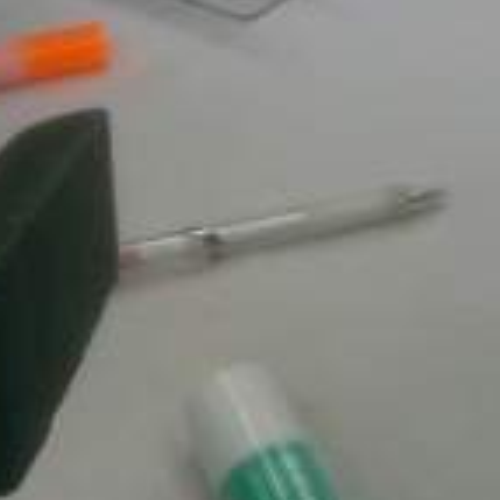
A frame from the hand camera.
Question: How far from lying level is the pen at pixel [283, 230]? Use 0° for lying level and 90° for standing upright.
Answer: 0 degrees

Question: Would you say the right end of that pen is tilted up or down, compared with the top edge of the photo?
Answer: up

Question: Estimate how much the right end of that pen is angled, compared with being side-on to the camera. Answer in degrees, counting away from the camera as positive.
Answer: 9

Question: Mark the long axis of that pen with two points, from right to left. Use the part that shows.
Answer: [446, 194] and [117, 266]

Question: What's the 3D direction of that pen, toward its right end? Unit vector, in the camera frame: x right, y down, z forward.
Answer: (0.97, -0.21, 0.10)

